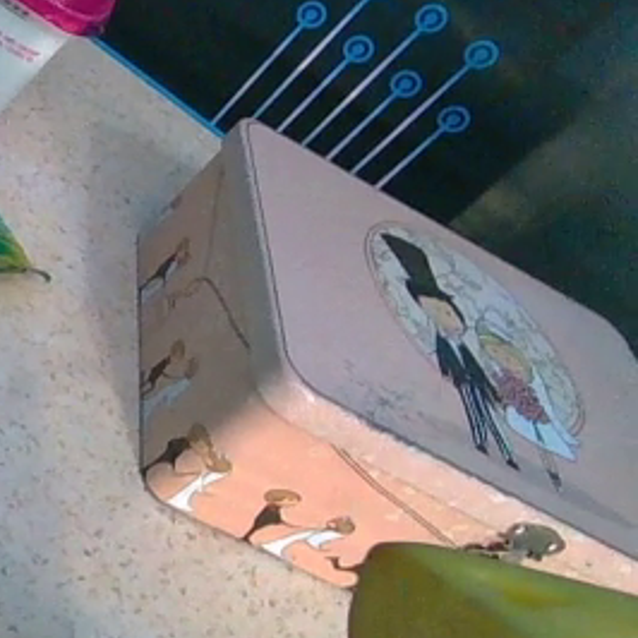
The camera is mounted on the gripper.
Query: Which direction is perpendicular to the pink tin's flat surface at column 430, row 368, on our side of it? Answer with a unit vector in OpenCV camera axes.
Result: (0.67, -0.58, -0.46)
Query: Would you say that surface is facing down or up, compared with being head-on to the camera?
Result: up
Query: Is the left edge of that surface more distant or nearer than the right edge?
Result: nearer
